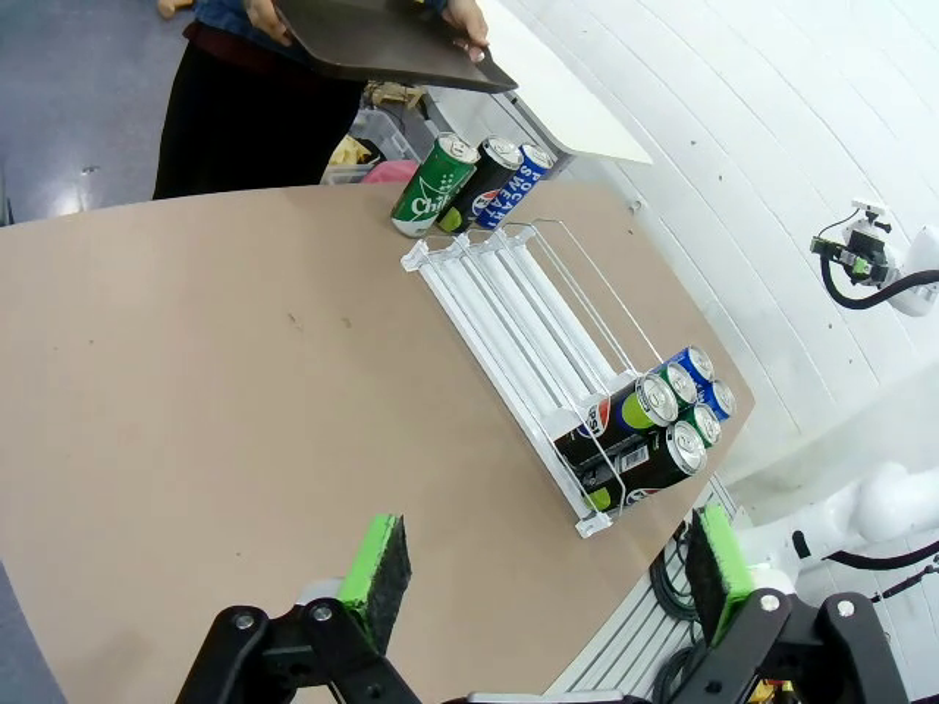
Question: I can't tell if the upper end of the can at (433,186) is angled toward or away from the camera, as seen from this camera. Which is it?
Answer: toward

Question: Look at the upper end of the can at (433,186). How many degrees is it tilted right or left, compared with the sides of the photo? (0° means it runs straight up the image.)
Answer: right by 34°

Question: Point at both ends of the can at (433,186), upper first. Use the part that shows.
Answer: (464,141) and (402,232)

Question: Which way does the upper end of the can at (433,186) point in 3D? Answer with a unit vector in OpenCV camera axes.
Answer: x=0.52, y=-0.51, z=-0.69

